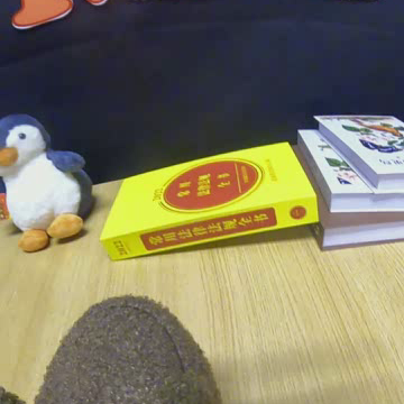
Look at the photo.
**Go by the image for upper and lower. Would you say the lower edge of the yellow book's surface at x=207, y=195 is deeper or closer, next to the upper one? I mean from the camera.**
Closer.

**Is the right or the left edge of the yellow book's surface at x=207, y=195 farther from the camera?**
Left.

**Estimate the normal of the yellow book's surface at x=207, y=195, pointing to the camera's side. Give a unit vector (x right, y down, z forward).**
[-0.27, -0.82, -0.51]

